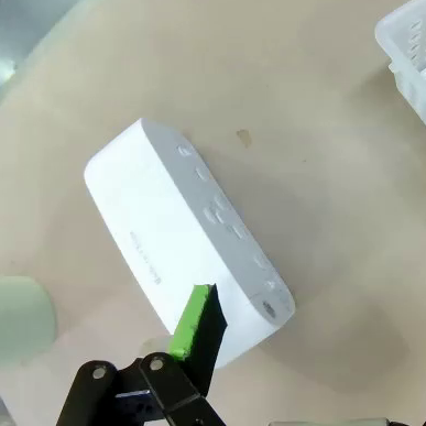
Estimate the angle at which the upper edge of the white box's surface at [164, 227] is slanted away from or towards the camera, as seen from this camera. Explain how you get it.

Normal (right, down, forward): x=-0.37, y=-0.04, z=-0.93
Result: 0 degrees

